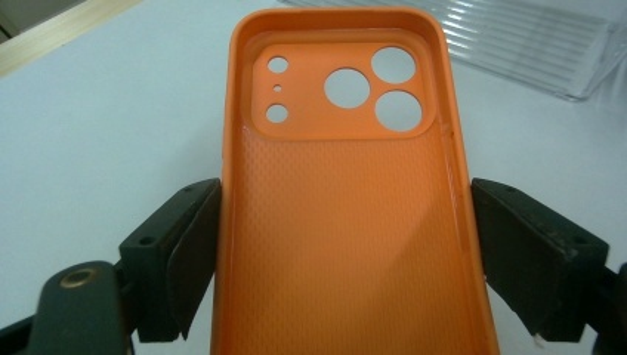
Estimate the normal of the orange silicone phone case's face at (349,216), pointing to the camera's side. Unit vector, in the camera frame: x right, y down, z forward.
(0.00, -0.29, -0.96)
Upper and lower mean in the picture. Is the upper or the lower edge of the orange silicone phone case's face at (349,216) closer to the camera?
Lower
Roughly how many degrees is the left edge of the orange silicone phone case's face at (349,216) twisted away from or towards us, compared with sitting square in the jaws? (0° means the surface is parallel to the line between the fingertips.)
0°
